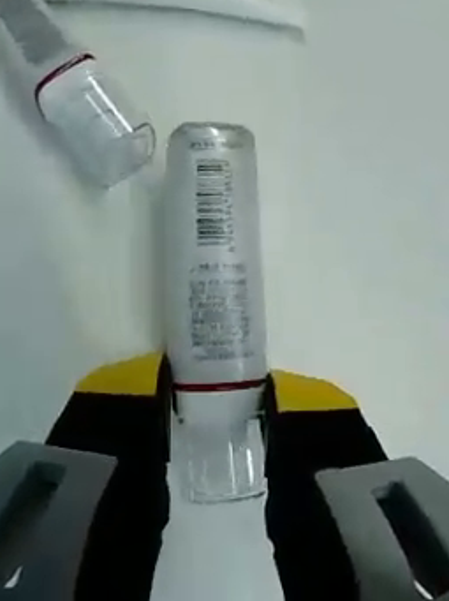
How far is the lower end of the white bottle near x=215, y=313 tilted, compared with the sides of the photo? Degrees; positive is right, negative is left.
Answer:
3
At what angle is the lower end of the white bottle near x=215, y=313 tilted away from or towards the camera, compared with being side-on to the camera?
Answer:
3 degrees away from the camera
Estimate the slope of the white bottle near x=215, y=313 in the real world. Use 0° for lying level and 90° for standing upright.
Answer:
3 degrees
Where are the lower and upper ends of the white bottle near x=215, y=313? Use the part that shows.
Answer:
x=225, y=500 and x=207, y=123
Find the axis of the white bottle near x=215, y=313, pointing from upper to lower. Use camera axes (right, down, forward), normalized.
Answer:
[0.05, 1.00, 0.00]
